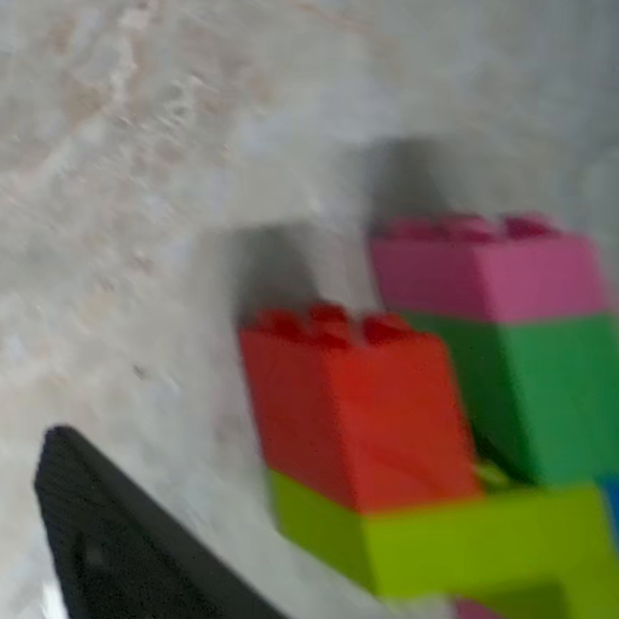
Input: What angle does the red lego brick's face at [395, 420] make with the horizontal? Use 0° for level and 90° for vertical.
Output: 4 degrees
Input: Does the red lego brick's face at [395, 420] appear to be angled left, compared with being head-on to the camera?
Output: no
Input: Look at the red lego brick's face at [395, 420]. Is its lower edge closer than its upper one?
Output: no
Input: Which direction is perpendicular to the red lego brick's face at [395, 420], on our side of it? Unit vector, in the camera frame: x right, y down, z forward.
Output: x=0.67, y=0.14, z=-0.73
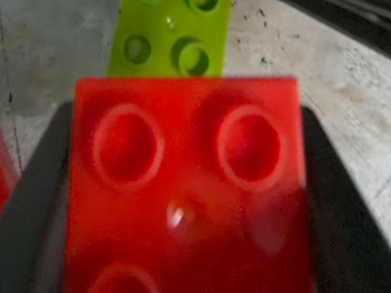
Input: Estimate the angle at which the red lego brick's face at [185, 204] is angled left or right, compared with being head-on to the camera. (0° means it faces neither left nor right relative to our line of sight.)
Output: right by 3 degrees
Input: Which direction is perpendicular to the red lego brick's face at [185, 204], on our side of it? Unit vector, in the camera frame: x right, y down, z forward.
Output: x=0.07, y=0.07, z=-1.00
